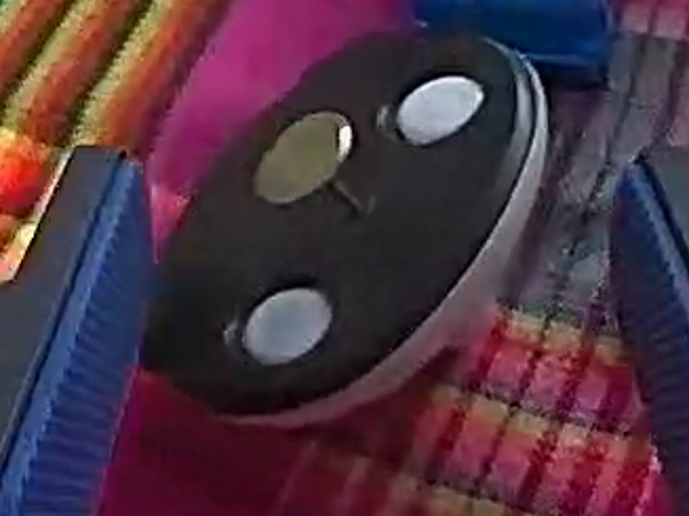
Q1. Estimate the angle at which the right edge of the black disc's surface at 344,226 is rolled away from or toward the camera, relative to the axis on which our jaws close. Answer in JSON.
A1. {"direction": "toward", "degrees": 25}

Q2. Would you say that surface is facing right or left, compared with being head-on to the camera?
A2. left

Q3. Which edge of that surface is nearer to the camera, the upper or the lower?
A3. lower

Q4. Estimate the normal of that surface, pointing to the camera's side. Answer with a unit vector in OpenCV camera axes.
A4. x=-0.44, y=-0.47, z=-0.77

